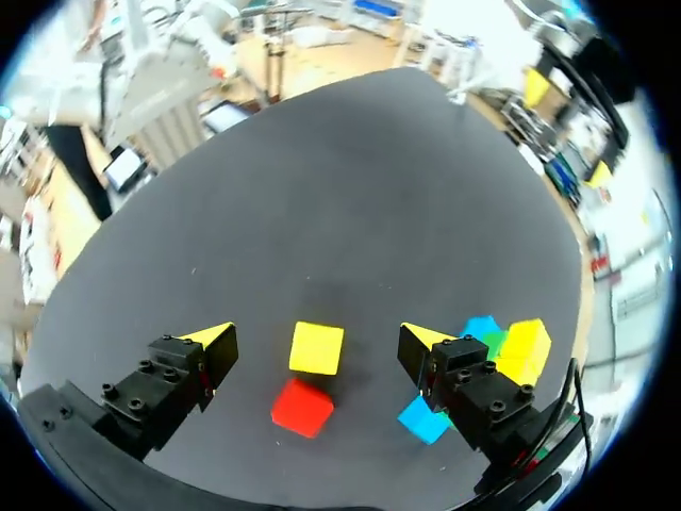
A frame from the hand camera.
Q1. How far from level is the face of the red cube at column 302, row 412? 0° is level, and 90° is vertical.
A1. 2°

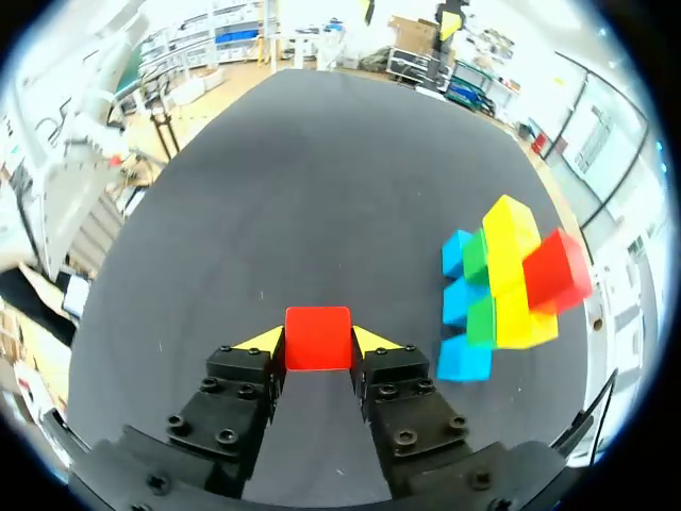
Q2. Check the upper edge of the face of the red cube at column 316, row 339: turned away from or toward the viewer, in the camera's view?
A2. away

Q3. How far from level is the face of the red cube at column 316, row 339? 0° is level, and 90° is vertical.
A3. 2°

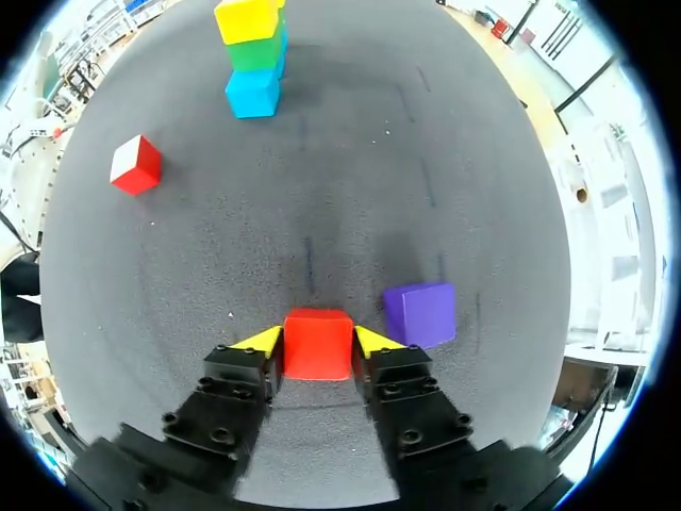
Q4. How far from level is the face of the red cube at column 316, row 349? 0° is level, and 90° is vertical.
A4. 6°

